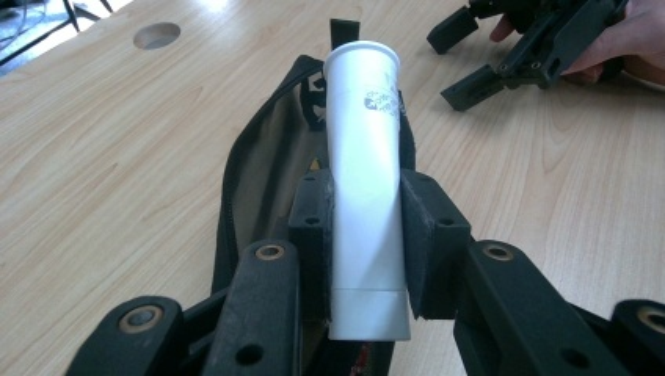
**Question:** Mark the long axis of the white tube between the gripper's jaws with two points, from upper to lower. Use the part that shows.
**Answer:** (x=359, y=42) and (x=372, y=339)

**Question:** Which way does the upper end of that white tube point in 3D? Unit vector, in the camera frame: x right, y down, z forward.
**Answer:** [-0.01, -0.94, 0.33]

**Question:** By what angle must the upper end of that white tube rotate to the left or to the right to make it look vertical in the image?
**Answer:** turn it right by 3 degrees

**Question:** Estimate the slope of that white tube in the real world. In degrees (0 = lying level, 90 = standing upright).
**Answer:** 14 degrees

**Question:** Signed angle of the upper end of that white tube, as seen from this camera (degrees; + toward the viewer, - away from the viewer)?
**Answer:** -23

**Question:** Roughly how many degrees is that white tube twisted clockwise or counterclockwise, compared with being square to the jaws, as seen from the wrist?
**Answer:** CCW by 1 degree

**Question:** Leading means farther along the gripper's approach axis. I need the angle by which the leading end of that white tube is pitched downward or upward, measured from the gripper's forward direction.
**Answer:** up by 52 degrees

